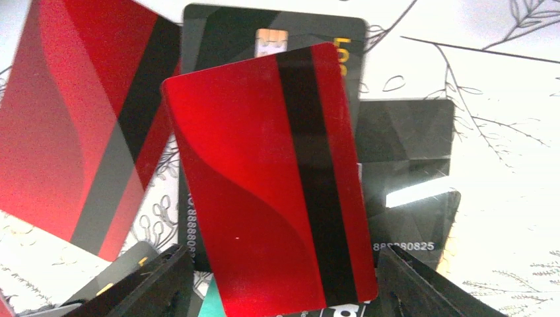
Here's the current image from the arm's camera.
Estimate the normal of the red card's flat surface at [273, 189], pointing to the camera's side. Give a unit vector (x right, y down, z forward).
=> [-0.06, 0.18, -0.98]
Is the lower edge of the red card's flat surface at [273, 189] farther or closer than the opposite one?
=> farther
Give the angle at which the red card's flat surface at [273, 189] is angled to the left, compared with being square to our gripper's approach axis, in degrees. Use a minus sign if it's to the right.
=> 2
